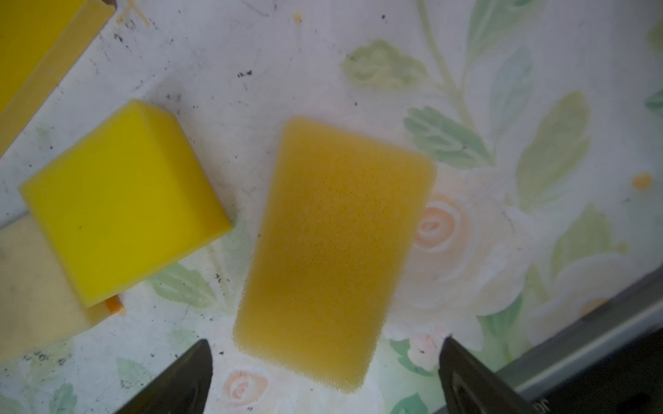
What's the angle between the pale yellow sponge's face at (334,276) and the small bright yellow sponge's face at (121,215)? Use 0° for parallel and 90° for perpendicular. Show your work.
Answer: Normal (right, down, forward): (-0.11, 0.10, -0.99)
Other normal: (-0.11, 0.12, -0.99)
Result: 1°
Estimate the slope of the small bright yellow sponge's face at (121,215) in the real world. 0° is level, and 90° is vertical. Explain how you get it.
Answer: Normal (right, down, forward): (-0.11, 0.12, -0.99)
Up: (-0.08, 0.08, -0.99)
Result: 3°
